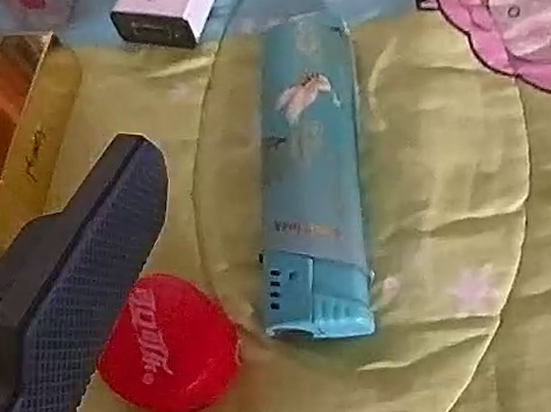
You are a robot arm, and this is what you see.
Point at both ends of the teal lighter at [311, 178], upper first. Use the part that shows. [300, 14] and [326, 340]
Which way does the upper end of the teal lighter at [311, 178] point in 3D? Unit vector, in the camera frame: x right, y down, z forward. (-0.03, -0.90, 0.44)
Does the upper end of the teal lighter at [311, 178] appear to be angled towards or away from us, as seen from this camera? Away.
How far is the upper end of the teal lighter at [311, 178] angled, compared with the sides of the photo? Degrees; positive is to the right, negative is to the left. -5
